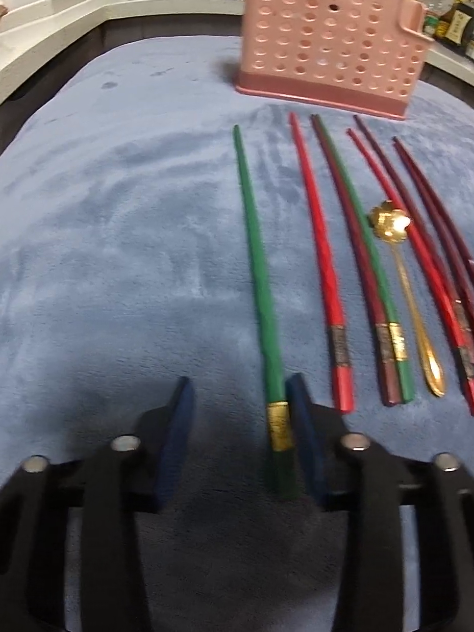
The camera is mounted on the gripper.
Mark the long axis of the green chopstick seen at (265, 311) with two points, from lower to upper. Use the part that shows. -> (288, 498) and (236, 125)
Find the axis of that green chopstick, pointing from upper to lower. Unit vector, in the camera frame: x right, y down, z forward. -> x=0.08, y=0.90, z=-0.43
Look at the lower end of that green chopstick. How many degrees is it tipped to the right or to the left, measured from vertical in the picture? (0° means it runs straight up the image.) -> Right by 8 degrees
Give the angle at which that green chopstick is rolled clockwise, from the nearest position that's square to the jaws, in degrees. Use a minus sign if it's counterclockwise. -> -7
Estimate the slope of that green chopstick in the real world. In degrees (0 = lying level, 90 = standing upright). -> 1 degree
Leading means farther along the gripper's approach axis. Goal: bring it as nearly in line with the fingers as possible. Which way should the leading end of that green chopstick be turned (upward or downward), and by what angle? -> Turn it down by 46 degrees
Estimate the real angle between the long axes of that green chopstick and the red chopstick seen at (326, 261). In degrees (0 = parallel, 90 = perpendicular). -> 5 degrees
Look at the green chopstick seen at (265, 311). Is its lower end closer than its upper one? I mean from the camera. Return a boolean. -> True
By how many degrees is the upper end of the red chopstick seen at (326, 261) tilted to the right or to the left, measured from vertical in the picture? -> Left by 10 degrees
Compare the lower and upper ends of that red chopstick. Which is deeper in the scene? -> Upper
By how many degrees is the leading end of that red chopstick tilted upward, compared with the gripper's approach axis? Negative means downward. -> 46
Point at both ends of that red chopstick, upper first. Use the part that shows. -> (291, 112) and (345, 413)
